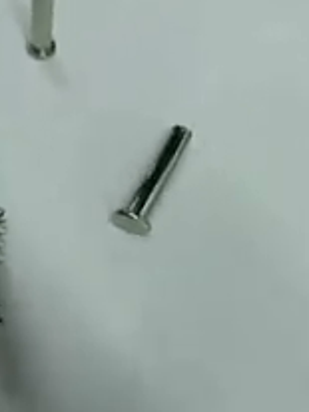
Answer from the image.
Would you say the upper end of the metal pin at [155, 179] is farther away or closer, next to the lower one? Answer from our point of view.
Farther away
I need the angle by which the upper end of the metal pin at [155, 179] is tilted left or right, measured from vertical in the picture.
30 degrees right
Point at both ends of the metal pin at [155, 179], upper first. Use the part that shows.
[185, 127] and [125, 230]
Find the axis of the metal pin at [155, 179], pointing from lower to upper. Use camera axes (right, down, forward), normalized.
x=0.43, y=-0.82, z=0.38
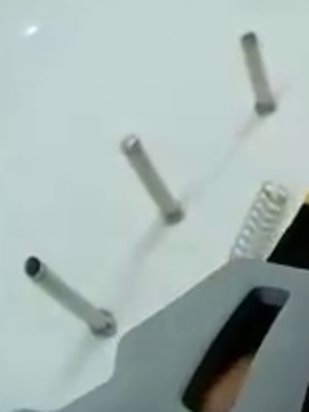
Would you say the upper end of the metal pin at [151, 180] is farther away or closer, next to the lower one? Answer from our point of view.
Closer
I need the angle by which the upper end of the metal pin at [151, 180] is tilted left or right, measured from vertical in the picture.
32 degrees left
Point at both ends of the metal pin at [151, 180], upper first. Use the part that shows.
[126, 138] and [178, 220]
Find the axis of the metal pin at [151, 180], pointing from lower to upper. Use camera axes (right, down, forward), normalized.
x=-0.40, y=-0.58, z=-0.71
